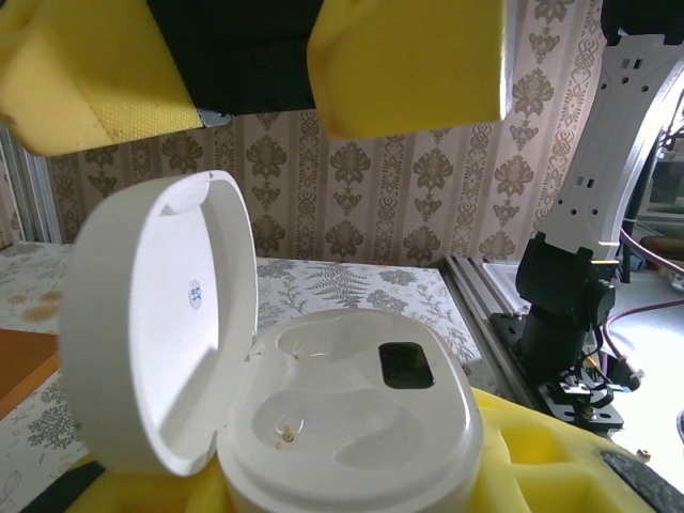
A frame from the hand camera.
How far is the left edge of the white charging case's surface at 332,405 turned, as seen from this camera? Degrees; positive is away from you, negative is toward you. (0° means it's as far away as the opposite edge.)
6
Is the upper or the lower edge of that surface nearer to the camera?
Lower.
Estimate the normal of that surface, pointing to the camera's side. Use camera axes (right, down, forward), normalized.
x=-0.06, y=-0.94, z=-0.33
